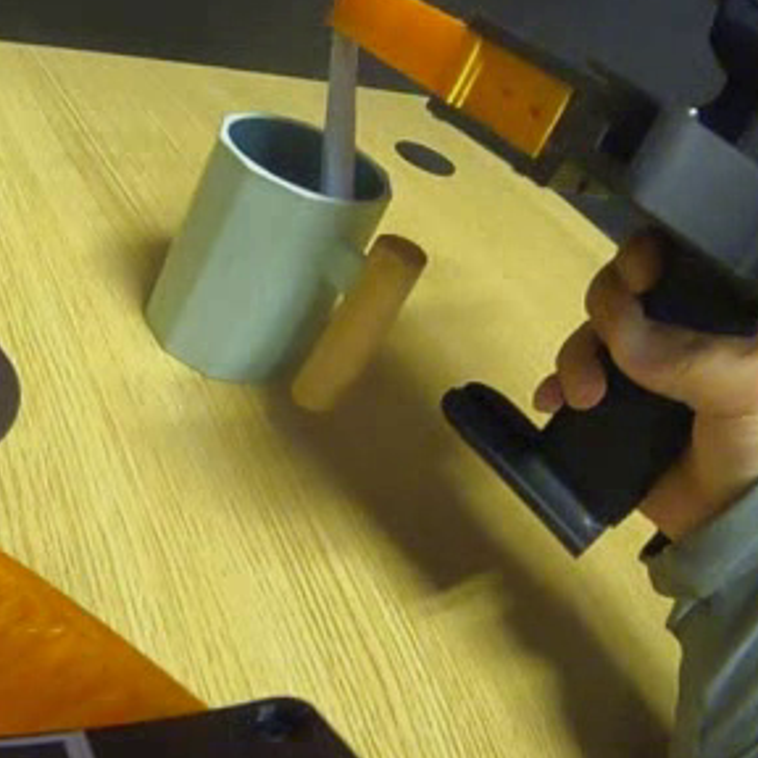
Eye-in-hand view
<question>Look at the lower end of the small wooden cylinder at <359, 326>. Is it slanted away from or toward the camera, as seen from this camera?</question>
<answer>Away from the camera</answer>
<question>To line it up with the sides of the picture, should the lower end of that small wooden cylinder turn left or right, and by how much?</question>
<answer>Turn it right by 33°</answer>
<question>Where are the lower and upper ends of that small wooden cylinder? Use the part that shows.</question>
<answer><302, 409> and <411, 240></answer>
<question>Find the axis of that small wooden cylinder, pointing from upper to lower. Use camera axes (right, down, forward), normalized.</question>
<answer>(-0.44, 0.66, 0.62)</answer>
